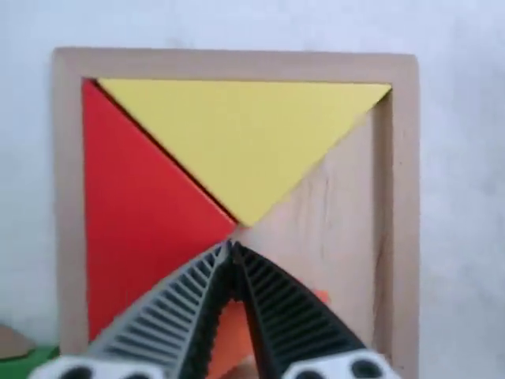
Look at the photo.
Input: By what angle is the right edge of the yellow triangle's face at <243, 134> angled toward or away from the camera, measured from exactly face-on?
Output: 2 degrees away
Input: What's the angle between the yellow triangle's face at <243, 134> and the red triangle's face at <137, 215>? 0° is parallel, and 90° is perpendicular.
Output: 4 degrees
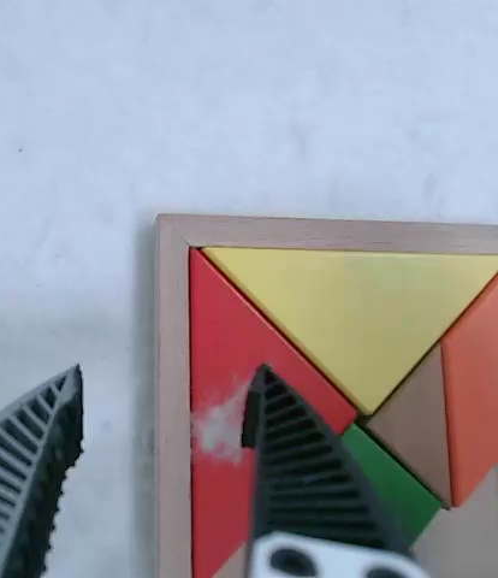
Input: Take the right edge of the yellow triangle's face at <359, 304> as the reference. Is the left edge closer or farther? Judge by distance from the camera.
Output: closer
